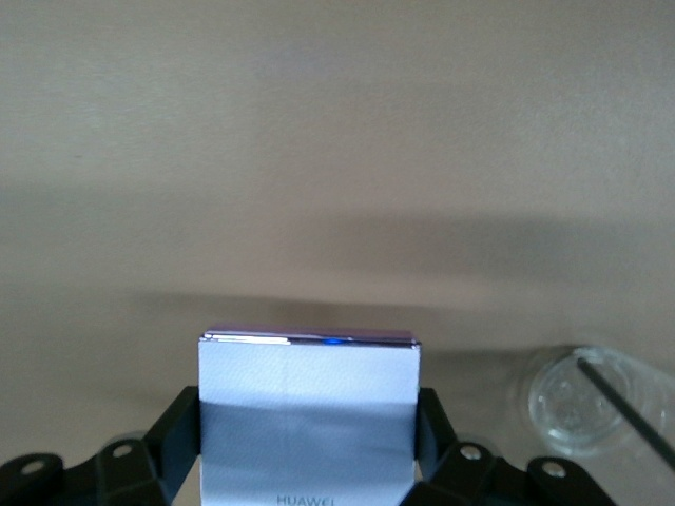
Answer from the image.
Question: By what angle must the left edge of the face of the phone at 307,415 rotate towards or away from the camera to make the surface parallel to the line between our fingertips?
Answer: Turn it towards the camera by 1 deg.

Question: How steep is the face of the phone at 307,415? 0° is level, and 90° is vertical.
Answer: 8 deg.

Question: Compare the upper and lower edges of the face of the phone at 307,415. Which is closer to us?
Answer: The upper edge.

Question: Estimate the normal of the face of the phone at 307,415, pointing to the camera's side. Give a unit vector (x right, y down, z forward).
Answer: x=-0.02, y=0.07, z=-1.00

